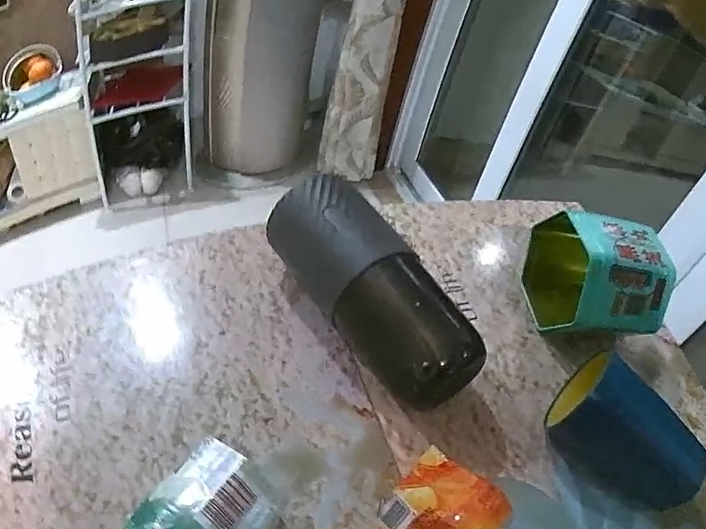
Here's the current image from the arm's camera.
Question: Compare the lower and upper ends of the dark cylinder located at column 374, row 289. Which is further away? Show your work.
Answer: Ends: upper column 288, row 192; lower column 459, row 390
Axis, lower to upper (right, down, forward): (-0.58, -0.68, 0.44)
Result: The upper end.

